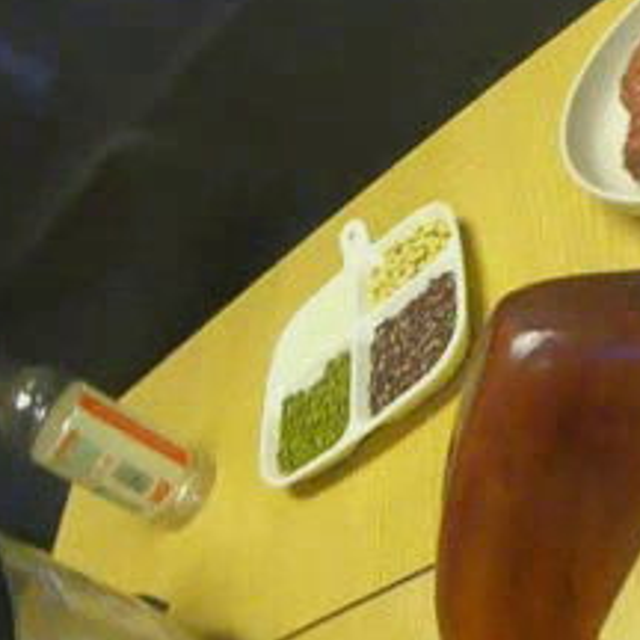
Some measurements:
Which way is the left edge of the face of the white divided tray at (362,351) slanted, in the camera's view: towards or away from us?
away
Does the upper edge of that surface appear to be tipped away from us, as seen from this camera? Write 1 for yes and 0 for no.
1
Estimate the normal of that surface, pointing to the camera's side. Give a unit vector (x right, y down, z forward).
[-0.77, -0.51, -0.39]
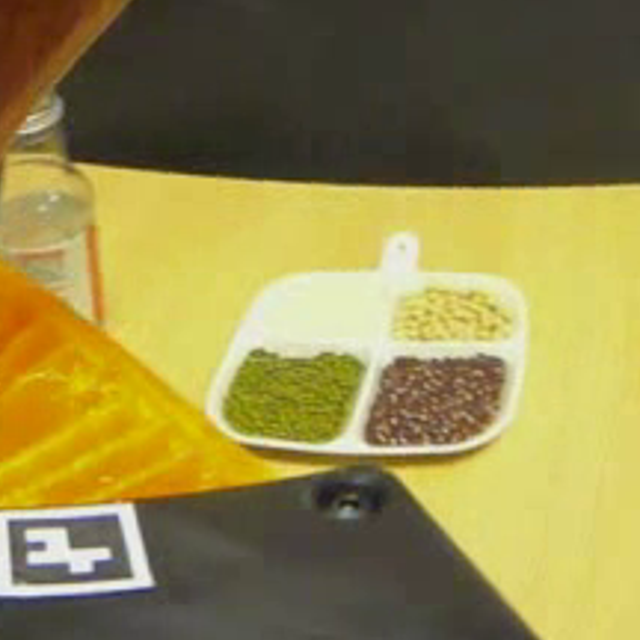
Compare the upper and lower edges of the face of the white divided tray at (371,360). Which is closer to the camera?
lower
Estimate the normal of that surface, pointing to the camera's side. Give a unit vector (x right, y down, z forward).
[-0.02, -0.71, -0.70]
